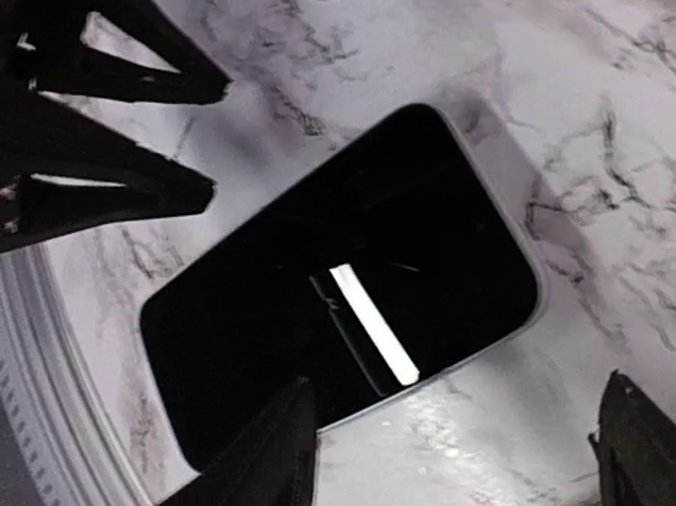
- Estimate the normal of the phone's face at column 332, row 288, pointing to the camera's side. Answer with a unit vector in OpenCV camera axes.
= (-0.51, -0.02, -0.86)
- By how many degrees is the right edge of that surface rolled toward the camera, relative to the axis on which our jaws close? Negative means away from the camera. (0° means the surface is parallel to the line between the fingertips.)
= 18
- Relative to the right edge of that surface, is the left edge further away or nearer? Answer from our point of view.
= further away
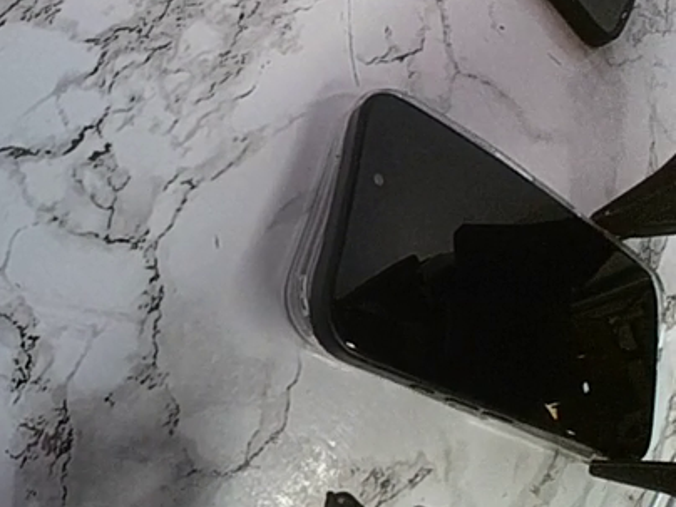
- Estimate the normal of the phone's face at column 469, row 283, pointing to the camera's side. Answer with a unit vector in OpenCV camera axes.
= (0.42, -0.21, -0.88)
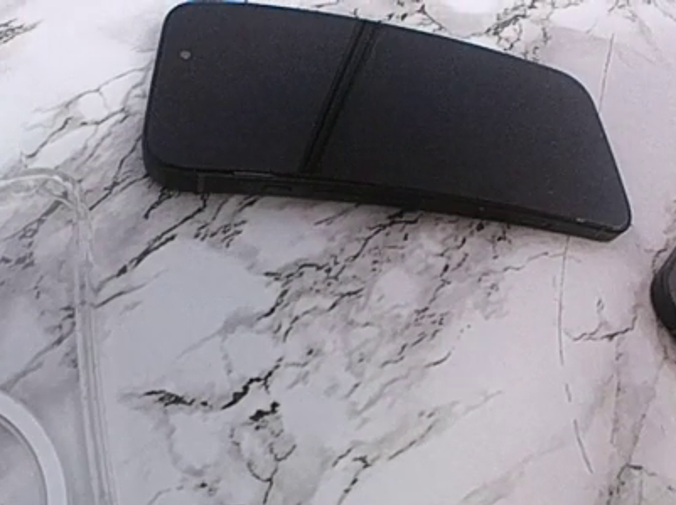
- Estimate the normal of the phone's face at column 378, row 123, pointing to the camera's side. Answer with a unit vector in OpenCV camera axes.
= (0.24, -0.47, -0.85)
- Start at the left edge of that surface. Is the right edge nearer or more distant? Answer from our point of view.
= more distant
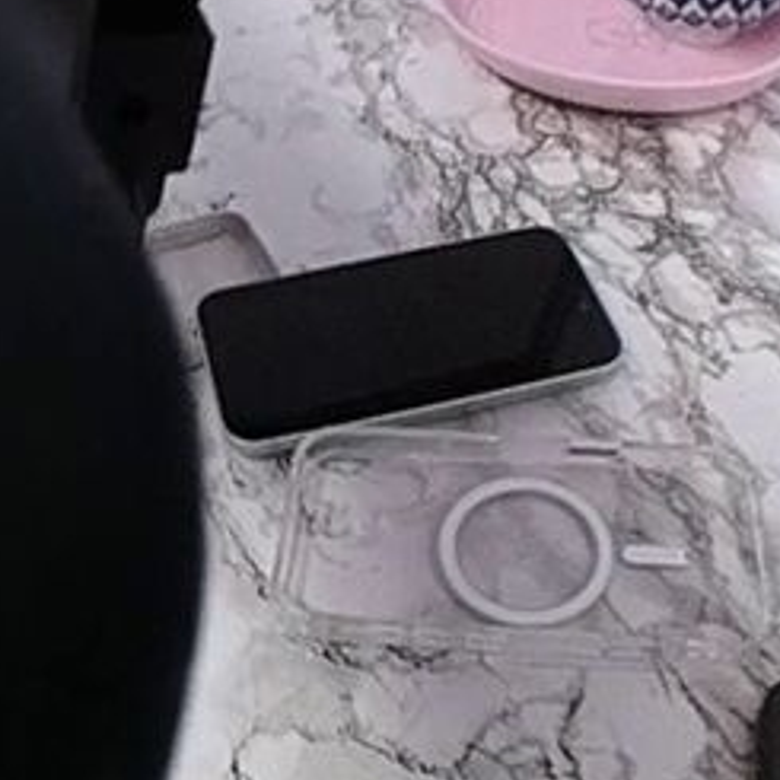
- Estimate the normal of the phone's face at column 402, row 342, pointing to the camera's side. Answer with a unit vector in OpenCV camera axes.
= (0.05, -0.62, -0.79)
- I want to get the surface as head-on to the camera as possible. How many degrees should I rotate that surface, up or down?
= turn it down by 41 degrees
